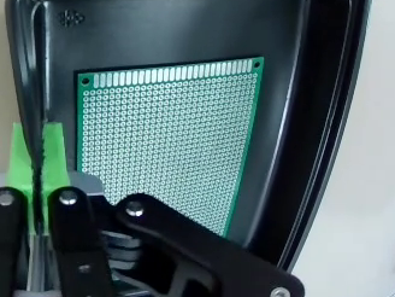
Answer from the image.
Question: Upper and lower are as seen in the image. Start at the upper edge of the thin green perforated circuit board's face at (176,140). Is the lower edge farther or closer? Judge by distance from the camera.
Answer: Farther

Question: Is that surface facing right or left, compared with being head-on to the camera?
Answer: Right

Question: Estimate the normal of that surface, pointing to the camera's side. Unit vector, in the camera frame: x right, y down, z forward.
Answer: [0.41, 0.54, -0.74]

